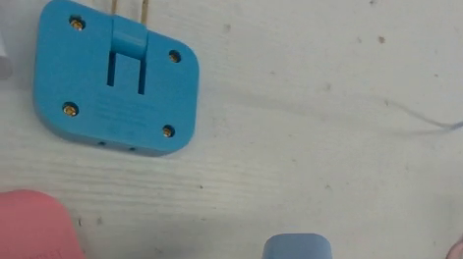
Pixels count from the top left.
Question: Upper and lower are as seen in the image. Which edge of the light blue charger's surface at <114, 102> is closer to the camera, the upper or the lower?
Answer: The lower edge.

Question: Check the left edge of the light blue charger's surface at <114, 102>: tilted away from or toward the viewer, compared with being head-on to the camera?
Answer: Toward the viewer.

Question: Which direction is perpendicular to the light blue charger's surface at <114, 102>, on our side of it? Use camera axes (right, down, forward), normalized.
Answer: (0.44, -0.16, -0.88)

